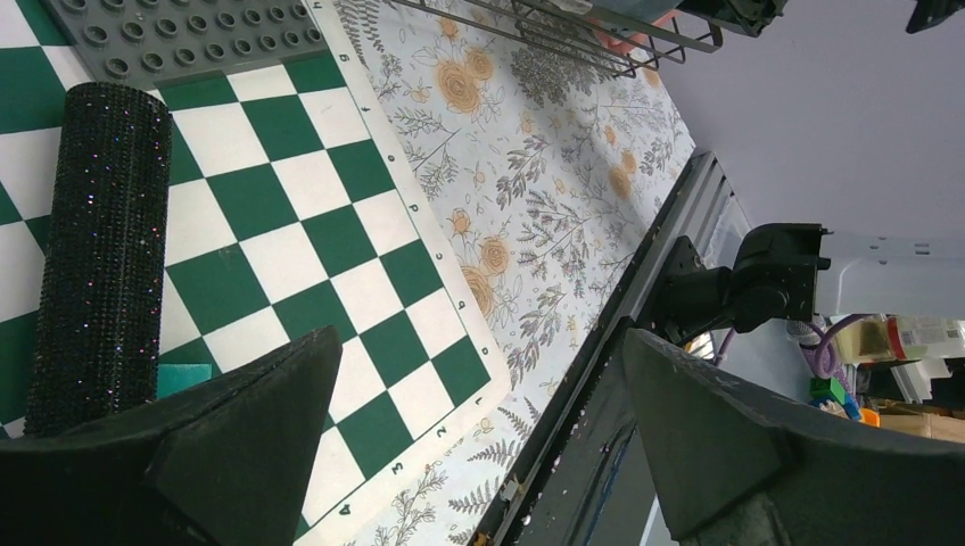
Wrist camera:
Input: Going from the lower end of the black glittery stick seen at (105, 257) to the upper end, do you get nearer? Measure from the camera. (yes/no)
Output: No.
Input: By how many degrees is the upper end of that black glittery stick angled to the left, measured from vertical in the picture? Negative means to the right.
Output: -6
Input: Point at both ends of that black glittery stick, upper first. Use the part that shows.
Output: (123, 85) and (87, 431)
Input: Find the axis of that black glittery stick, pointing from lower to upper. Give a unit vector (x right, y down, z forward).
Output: (-0.08, -0.97, 0.25)
